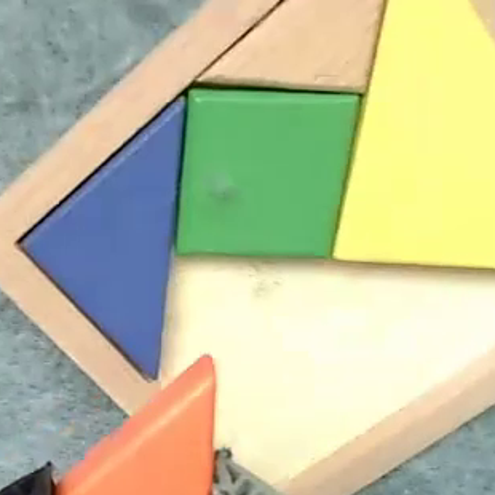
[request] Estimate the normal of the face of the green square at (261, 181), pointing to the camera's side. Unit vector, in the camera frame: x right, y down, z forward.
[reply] [0.14, 0.30, -0.94]
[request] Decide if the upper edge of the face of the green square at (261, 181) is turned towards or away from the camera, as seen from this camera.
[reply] Towards
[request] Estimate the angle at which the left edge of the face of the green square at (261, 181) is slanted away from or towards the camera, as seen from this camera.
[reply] 9° towards
